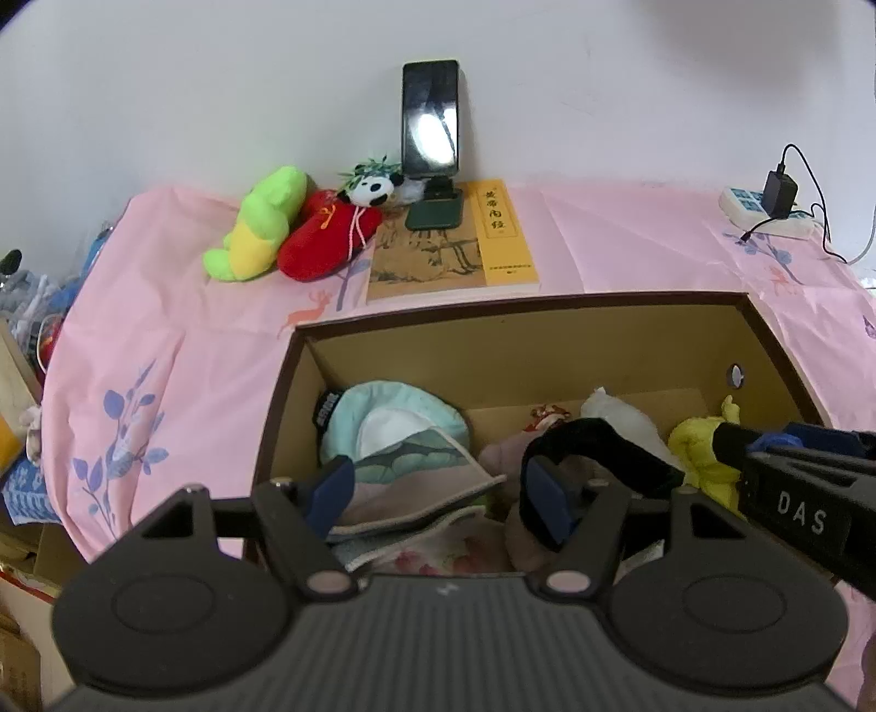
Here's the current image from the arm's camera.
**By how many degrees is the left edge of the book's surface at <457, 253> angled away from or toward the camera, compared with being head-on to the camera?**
7 degrees away from the camera

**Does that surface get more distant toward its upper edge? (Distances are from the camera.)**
Yes

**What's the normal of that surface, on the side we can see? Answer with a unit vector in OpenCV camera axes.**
x=-0.11, y=-0.65, z=-0.76

